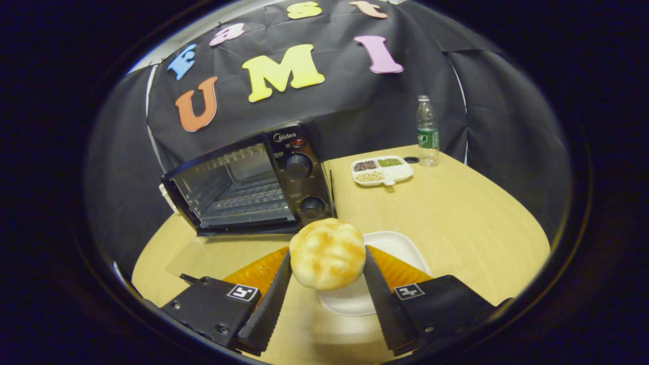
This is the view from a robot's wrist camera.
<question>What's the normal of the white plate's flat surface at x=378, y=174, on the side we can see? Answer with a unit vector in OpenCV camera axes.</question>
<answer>[-0.28, -0.84, -0.47]</answer>
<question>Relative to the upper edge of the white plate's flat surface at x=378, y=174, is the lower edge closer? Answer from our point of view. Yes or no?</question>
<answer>Yes.</answer>
